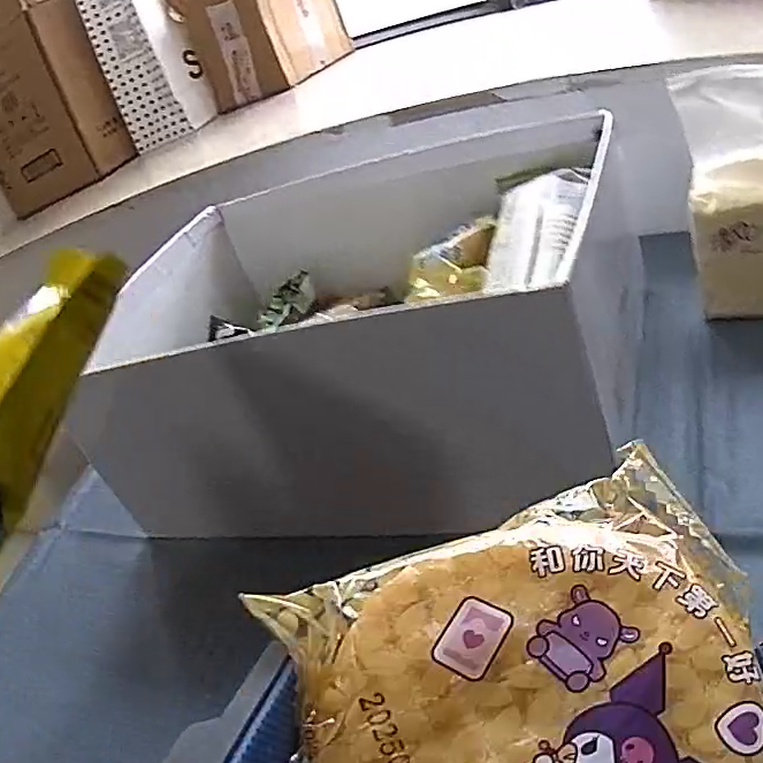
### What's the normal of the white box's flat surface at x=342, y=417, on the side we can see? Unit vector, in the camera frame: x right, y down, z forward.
(-0.31, 0.62, -0.73)

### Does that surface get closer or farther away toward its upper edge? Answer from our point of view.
closer

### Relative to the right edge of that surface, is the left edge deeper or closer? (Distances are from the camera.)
deeper

